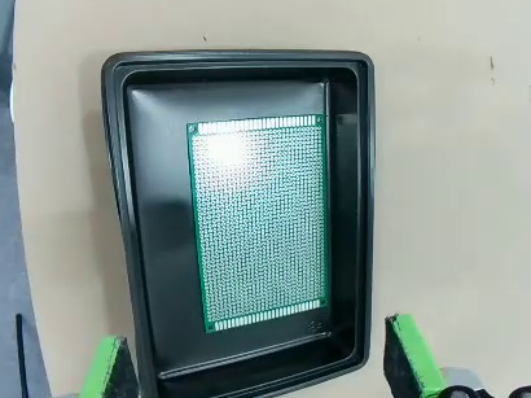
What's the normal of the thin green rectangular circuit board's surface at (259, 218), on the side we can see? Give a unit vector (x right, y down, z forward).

x=0.39, y=0.18, z=-0.90

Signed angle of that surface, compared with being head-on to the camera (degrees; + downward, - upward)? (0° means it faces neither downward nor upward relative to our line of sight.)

14

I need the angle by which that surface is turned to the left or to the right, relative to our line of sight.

23° right

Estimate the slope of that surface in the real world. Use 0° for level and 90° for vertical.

0°

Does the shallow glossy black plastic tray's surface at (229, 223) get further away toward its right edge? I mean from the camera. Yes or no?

Yes

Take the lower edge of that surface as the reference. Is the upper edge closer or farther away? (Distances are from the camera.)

Closer

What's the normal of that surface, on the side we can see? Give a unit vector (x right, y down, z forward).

x=0.39, y=0.19, z=-0.90

